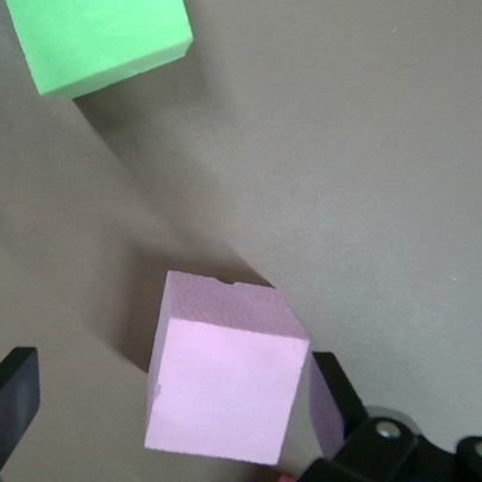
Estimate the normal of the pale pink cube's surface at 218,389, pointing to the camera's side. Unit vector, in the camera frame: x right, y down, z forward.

x=0.15, y=0.26, z=-0.95

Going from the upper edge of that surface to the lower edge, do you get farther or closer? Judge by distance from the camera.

Farther

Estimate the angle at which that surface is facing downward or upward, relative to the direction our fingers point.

Downward by 5 degrees

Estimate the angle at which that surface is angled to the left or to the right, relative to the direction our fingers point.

To the right by 4 degrees

